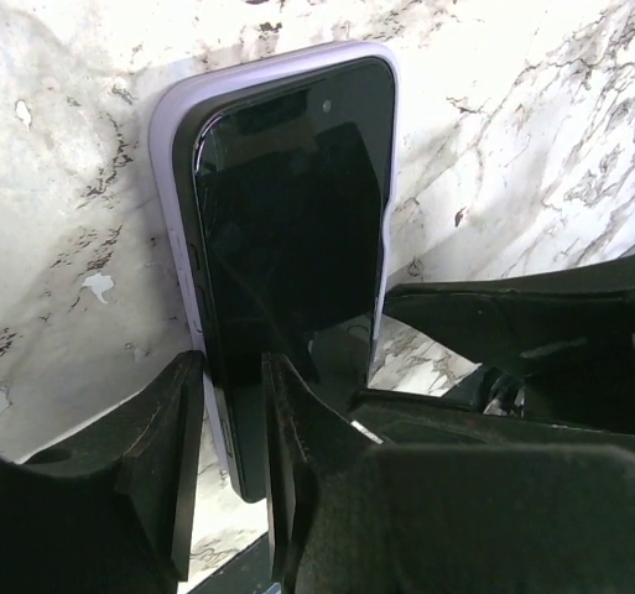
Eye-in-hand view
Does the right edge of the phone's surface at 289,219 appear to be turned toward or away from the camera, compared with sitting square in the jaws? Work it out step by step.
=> Normal (right, down, forward): (0.72, 0.39, -0.57)
Line between the fingertips: (0.99, 0.00, 0.13)
Result: Away.
